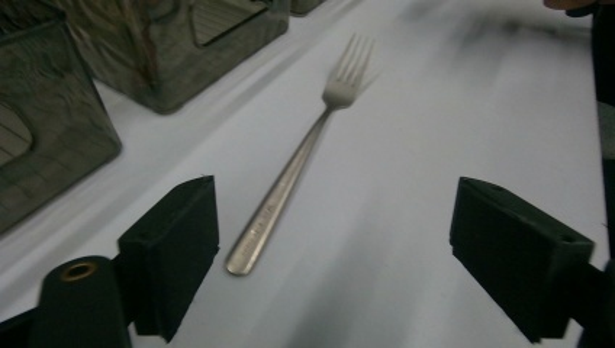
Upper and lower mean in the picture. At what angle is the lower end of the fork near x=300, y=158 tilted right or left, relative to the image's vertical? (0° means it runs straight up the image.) left by 30°
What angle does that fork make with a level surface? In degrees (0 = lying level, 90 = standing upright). 0°
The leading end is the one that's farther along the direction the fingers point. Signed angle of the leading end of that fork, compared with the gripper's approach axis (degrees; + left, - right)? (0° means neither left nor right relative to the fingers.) -26
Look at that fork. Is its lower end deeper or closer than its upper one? closer
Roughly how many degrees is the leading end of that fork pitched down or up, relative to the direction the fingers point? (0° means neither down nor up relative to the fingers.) up by 32°
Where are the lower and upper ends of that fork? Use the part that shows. x=232, y=274 and x=370, y=39
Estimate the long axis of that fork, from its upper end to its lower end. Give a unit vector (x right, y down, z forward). [-0.38, 0.70, -0.60]
